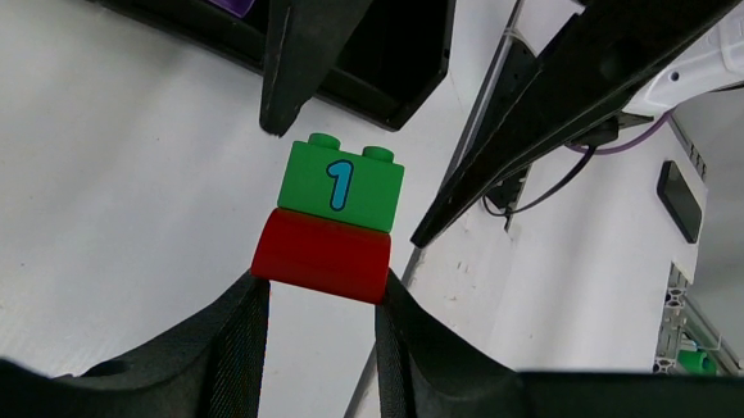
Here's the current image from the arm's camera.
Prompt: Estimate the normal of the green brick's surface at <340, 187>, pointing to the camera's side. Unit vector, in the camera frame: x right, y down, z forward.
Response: x=0.11, y=-0.23, z=-0.97

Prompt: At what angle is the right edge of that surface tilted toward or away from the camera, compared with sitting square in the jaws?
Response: 3° away

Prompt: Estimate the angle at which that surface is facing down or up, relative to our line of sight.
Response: 15° up

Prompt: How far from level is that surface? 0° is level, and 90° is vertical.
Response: 34°

